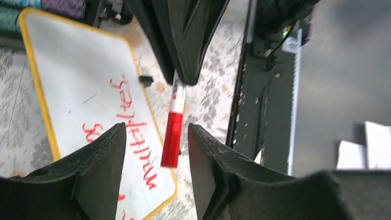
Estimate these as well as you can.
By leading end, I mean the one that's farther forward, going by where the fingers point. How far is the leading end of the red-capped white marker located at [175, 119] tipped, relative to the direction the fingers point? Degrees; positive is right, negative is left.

9

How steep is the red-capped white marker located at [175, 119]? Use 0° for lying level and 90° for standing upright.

6°.

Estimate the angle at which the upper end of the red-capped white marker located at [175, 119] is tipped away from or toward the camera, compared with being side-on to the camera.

4° away.

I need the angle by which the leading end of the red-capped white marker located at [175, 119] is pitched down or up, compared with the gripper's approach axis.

32° up.

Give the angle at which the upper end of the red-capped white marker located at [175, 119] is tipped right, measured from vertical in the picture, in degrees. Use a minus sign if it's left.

7

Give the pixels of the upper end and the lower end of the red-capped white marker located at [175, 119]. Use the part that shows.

[181, 72] and [169, 167]

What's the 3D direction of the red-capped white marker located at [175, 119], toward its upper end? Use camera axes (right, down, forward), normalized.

x=0.12, y=-0.99, z=0.12

